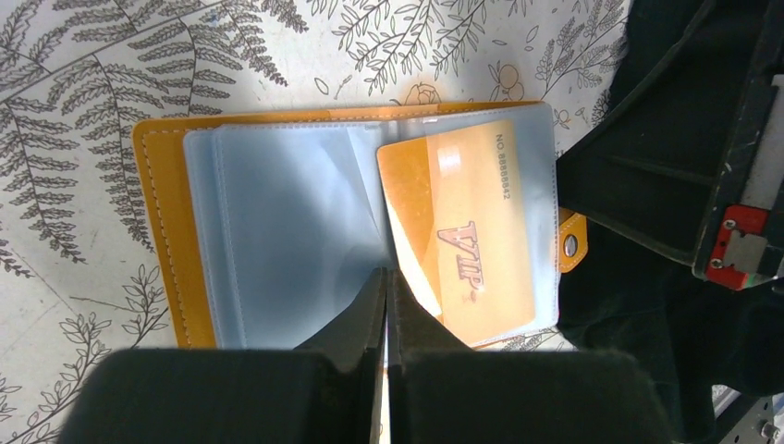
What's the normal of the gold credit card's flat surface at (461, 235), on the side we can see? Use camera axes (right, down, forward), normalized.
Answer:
(0.26, 0.15, -0.95)
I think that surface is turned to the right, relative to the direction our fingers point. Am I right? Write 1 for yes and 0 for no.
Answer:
1
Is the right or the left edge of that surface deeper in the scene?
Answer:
The right edge.
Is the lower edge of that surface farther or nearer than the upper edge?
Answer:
Farther.
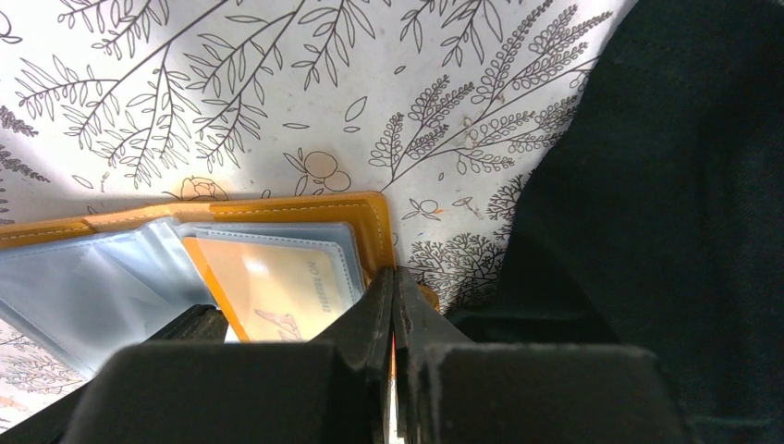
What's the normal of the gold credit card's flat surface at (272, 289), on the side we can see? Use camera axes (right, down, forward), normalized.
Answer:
(-0.19, 0.59, -0.79)
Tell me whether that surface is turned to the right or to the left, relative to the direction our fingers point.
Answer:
To the left.
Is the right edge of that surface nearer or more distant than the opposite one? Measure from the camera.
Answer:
Nearer.
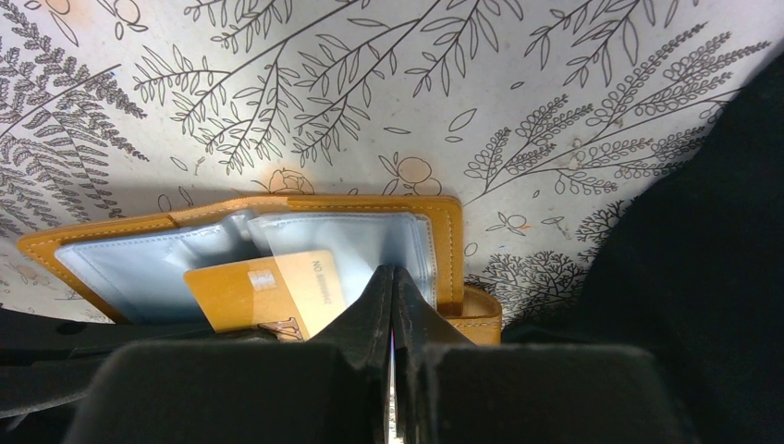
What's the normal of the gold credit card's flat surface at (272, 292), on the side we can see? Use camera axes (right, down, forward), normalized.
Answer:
(0.08, 0.60, -0.79)
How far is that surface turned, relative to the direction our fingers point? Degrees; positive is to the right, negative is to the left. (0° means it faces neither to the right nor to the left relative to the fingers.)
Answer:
5
